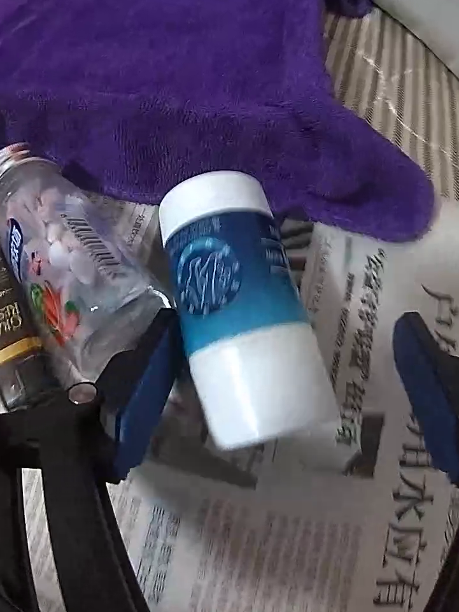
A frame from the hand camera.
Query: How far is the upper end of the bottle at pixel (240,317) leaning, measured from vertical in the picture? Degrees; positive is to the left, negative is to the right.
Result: 14
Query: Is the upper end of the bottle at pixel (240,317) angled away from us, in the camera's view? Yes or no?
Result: yes
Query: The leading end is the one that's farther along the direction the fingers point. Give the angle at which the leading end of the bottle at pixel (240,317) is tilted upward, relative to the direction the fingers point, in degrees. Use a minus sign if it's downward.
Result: 48
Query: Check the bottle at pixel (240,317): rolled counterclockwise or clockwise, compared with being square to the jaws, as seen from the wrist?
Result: counterclockwise
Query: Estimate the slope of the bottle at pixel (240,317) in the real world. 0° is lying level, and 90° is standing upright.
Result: 2 deg
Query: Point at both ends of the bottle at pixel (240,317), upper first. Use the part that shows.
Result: (207,172) and (279,459)
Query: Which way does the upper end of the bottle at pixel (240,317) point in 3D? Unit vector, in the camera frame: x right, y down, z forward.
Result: (-0.22, -0.94, 0.27)
